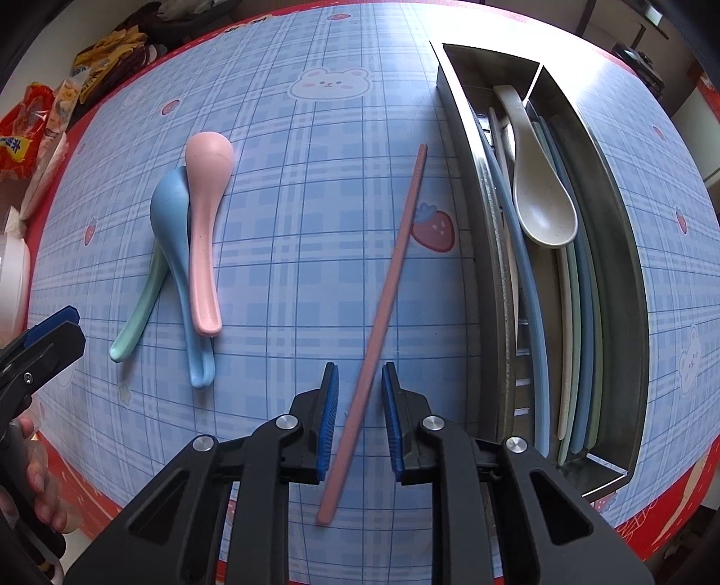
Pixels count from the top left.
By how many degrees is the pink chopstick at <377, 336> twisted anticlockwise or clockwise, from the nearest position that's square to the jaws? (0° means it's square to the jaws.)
clockwise by 16 degrees

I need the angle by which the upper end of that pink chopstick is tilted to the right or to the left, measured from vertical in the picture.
right by 15 degrees

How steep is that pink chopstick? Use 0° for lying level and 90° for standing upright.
1 degree

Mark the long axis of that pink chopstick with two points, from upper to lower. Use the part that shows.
<423, 144> and <322, 525>

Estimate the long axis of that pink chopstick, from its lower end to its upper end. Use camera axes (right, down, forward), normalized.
(0.26, -0.95, 0.18)

